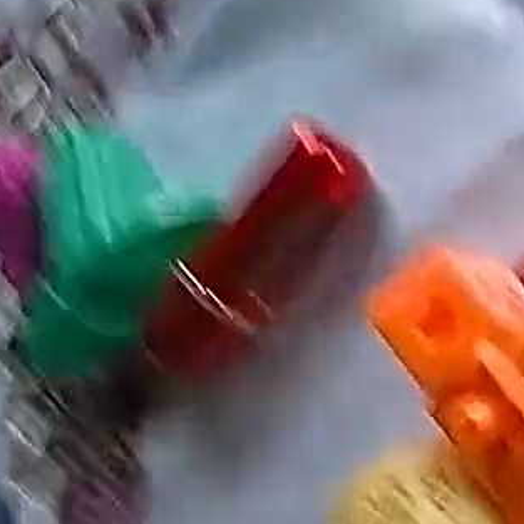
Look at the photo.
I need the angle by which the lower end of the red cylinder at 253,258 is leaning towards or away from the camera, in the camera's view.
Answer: 12 degrees away from the camera
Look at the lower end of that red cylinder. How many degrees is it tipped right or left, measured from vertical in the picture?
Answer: 38 degrees left
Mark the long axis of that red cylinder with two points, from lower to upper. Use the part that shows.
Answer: 163,374 and 343,143
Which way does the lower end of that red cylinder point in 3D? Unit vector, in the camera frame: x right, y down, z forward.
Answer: [-0.60, 0.77, 0.20]
